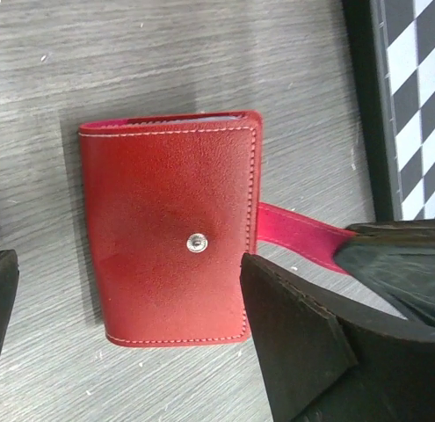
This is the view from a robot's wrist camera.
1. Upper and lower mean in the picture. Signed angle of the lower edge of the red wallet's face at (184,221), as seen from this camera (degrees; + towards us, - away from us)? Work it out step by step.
Normal (right, down, forward): x=0.23, y=0.37, z=-0.90
Result: -24
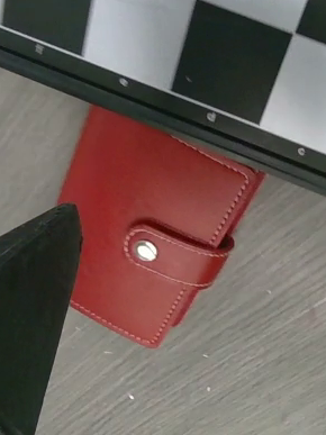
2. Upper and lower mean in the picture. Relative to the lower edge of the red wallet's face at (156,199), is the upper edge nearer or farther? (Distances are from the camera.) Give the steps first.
Normal (right, down, forward): x=-0.31, y=0.41, z=-0.86
Result: Nearer
